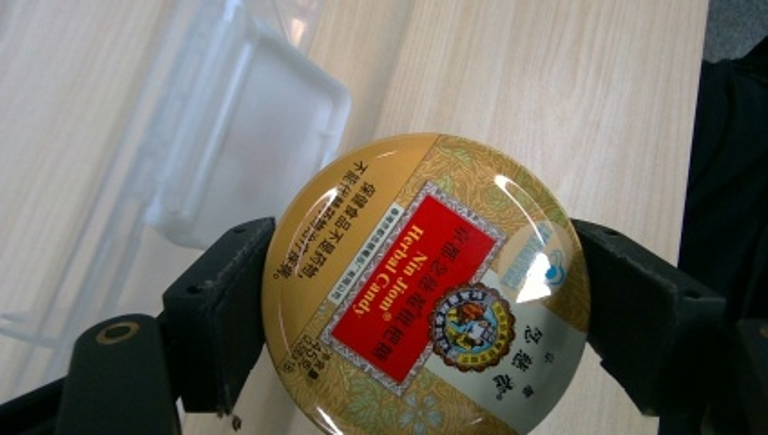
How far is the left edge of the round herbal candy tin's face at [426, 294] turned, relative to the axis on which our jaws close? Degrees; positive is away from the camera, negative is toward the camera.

0

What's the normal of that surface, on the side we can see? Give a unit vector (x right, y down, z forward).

x=0.00, y=-0.08, z=-1.00

